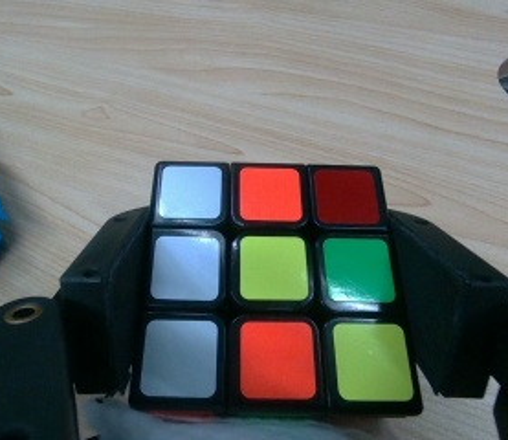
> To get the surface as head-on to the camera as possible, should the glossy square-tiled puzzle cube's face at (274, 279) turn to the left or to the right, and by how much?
turn it 6° left
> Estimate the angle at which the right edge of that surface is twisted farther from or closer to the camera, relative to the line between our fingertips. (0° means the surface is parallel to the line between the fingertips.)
1° closer
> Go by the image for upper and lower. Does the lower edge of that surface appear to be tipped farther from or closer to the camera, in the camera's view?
closer
